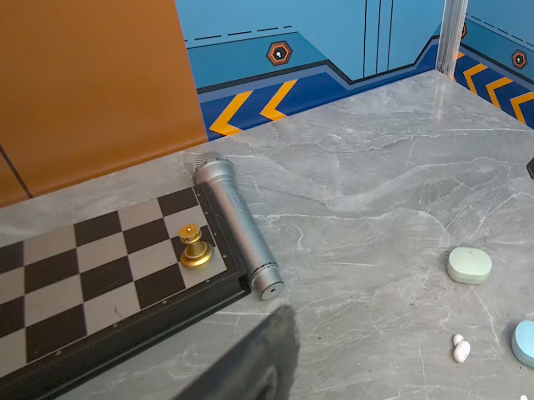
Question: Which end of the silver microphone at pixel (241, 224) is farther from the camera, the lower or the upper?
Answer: Upper

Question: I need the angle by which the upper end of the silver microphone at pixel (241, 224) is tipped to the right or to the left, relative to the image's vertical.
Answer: Left by 27 degrees

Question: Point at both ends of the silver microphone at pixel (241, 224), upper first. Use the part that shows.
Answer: (204, 152) and (277, 295)

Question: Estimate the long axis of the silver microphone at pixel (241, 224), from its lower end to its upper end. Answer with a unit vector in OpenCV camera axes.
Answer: [-0.39, -0.67, 0.64]

